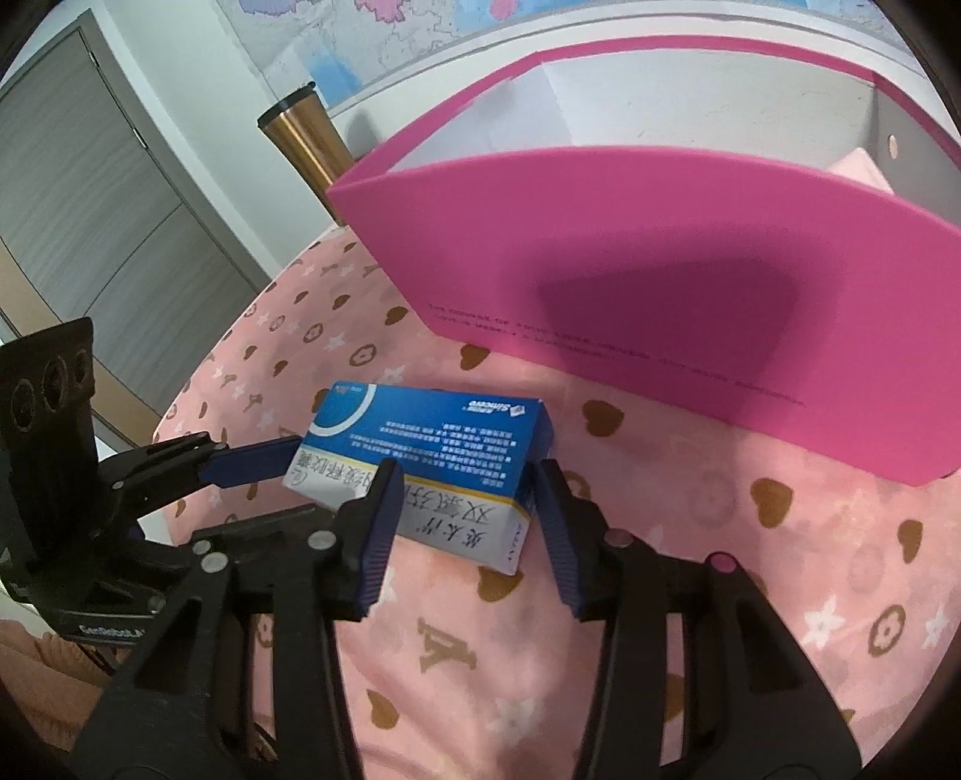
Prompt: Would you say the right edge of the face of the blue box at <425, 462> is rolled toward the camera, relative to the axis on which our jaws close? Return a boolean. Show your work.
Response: Normal (right, down, forward): [-0.35, -0.51, -0.79]
Line between the fingertips: [1.00, 0.00, 0.04]
Result: true

